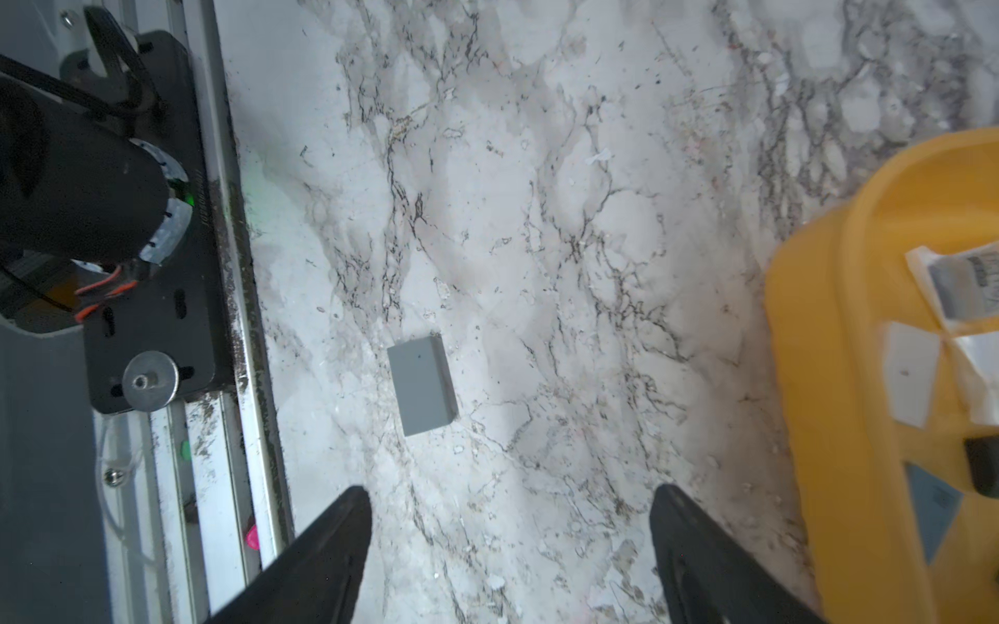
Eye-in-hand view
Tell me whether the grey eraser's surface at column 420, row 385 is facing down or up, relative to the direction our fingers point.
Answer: Up
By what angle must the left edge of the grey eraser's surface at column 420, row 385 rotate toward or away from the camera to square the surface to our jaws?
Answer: Turn it 2° toward the camera
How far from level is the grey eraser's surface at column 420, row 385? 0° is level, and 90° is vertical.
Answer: 1°
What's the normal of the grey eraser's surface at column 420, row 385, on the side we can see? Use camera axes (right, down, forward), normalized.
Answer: (-0.04, -0.11, -0.99)
